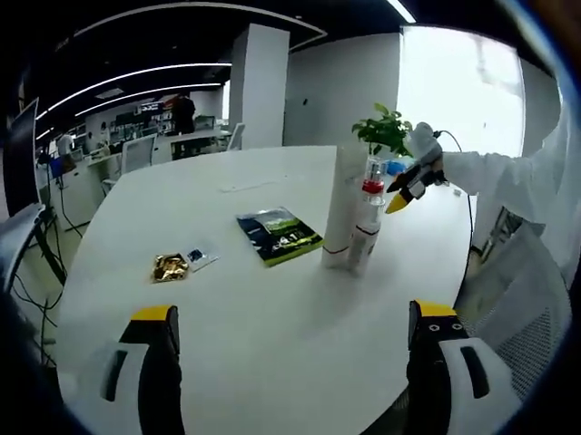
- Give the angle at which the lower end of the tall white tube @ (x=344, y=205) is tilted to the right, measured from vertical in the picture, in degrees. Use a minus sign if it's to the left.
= -10
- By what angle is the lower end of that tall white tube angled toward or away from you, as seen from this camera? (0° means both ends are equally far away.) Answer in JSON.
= {"direction": "away", "degrees": 26}
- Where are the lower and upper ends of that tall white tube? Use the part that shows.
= (x=331, y=268) and (x=353, y=142)
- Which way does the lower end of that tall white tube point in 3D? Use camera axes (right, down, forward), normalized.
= x=-0.04, y=0.88, z=0.47
